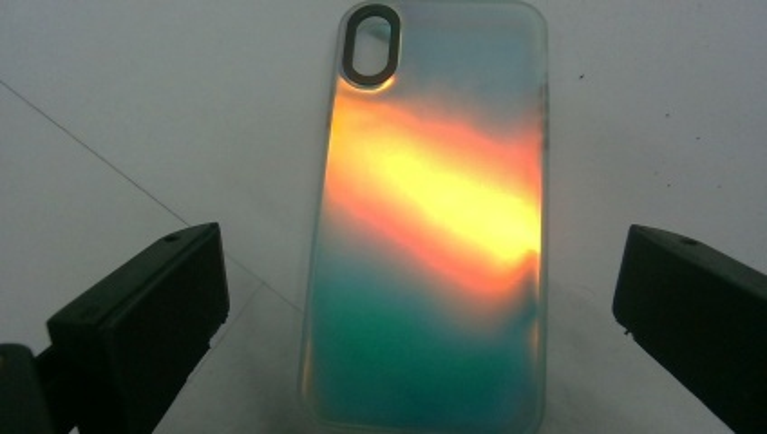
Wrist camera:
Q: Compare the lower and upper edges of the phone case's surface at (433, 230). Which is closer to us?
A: the lower edge
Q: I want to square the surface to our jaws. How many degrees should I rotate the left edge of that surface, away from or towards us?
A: turn it towards us by 4°
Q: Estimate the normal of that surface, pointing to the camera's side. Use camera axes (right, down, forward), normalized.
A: (-0.06, -0.19, -0.98)
